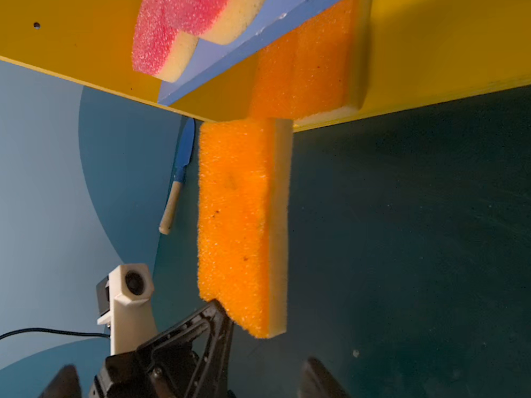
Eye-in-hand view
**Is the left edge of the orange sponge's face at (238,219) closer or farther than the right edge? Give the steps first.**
Normal (right, down, forward): x=-0.79, y=0.03, z=-0.61
Result: farther

